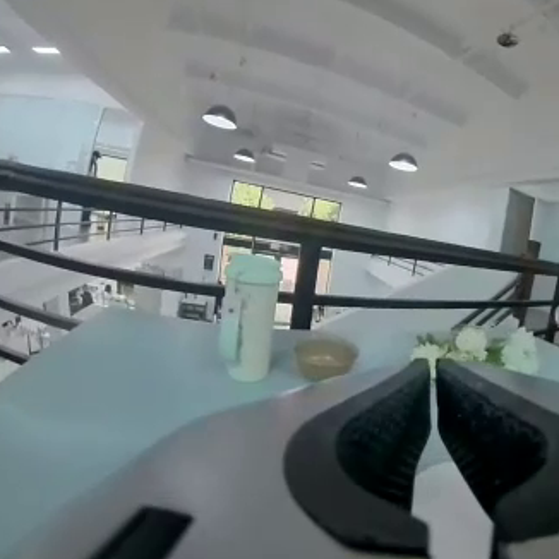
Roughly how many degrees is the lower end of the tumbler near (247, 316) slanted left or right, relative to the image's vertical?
4 degrees left
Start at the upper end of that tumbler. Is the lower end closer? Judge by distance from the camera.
no
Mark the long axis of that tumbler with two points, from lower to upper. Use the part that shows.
(245, 381) and (254, 254)
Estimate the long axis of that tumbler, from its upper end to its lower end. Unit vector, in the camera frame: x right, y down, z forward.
(-0.13, 0.97, 0.20)
